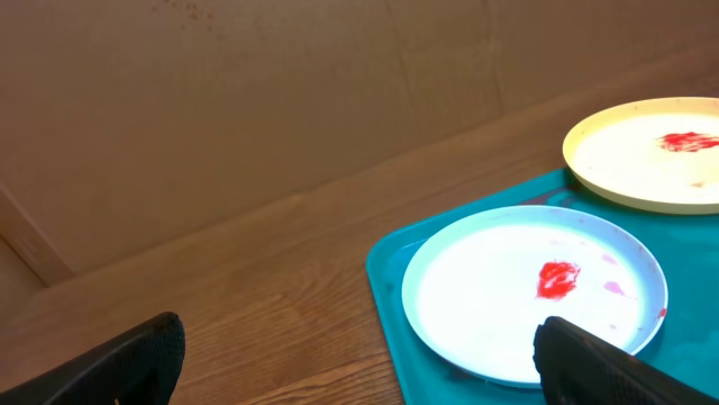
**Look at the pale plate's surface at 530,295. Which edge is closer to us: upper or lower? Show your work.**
Normal (right, down, forward): x=-0.32, y=-0.82, z=-0.47
Result: lower

